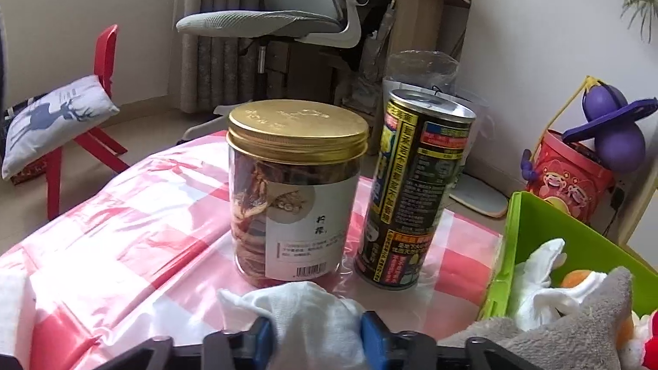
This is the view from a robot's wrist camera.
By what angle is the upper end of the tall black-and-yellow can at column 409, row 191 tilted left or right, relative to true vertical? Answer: 0°
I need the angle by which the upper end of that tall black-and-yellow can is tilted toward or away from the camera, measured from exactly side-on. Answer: 26° toward
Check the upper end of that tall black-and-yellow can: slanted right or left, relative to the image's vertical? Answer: right
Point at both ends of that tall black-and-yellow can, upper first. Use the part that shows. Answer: column 434, row 95 and column 379, row 286
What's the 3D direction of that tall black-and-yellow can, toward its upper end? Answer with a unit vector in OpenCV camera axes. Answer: [0.14, -0.89, -0.44]
